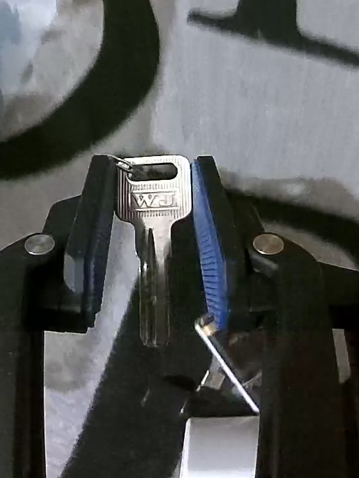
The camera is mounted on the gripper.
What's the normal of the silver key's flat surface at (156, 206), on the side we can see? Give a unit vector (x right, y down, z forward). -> [-0.05, -0.06, -1.00]
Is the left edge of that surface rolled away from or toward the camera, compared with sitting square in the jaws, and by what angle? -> 8 degrees away
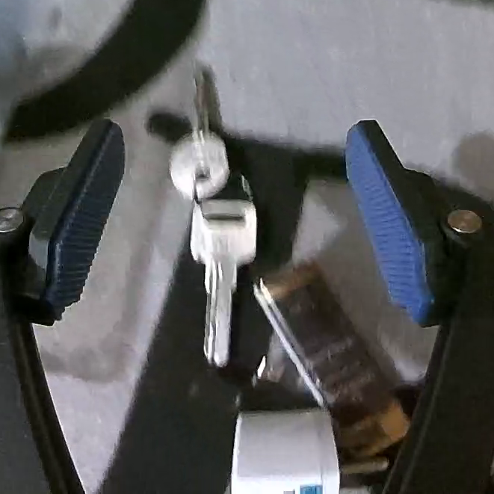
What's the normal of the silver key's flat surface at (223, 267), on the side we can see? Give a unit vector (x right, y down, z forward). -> [-0.17, -0.13, -0.98]
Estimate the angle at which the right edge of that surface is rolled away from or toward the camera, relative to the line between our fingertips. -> 12 degrees toward
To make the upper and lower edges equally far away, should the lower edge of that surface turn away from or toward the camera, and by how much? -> Turn it 5 degrees away from the camera
